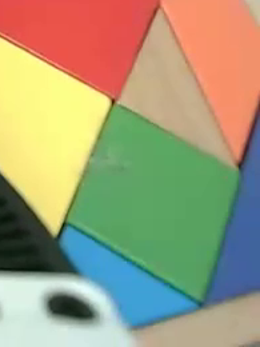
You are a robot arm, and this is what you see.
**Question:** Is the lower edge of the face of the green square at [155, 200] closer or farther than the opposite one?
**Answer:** closer

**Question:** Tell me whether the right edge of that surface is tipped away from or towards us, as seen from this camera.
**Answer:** away from us

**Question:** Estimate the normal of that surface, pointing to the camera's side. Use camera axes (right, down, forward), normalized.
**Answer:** x=0.45, y=-0.18, z=-0.87

